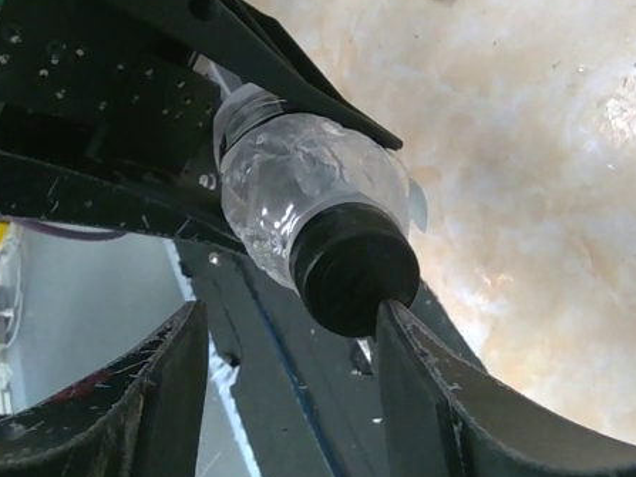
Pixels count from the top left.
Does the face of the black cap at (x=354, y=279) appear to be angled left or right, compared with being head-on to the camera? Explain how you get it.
Normal (right, down, forward): (0.17, 0.32, -0.93)
Result: Right.
